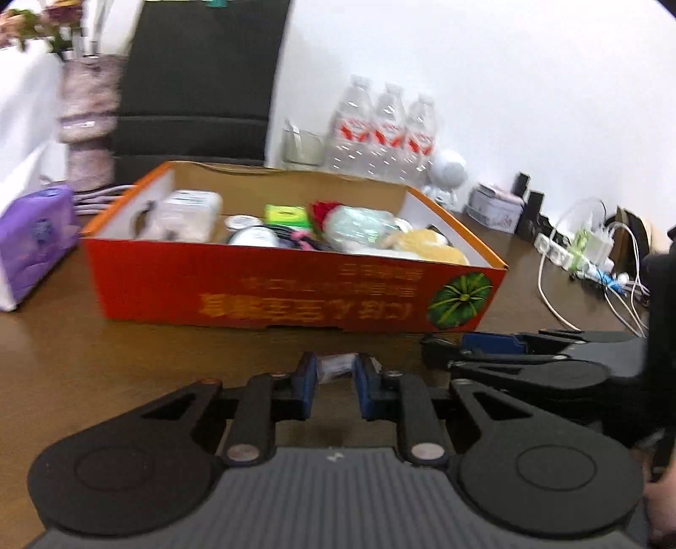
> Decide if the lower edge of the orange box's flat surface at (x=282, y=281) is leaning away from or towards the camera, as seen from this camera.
Away
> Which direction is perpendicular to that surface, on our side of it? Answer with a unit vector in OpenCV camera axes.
x=0.18, y=0.57, z=-0.80
